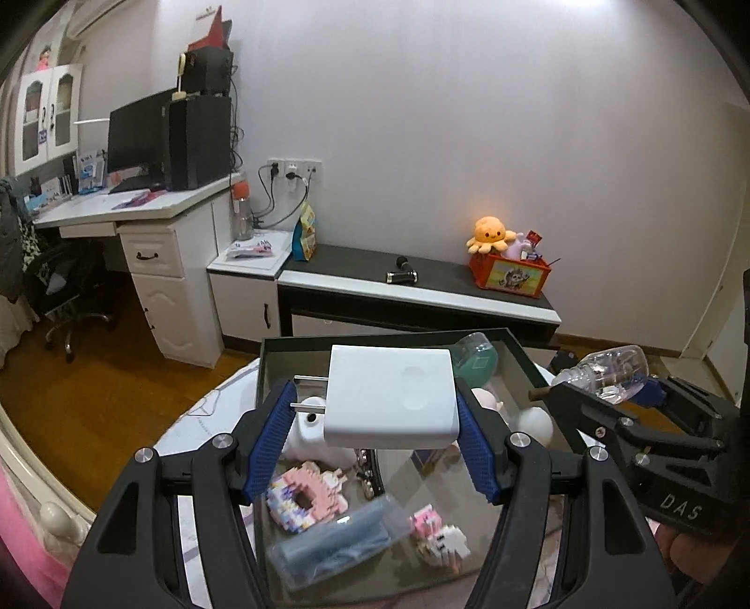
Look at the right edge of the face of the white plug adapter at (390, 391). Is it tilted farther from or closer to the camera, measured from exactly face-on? farther
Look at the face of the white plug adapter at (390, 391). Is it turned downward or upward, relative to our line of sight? up
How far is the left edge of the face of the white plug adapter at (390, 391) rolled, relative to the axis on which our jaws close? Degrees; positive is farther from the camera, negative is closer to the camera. -3
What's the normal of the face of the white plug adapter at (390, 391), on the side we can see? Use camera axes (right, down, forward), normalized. [0.09, -0.65, -0.75]
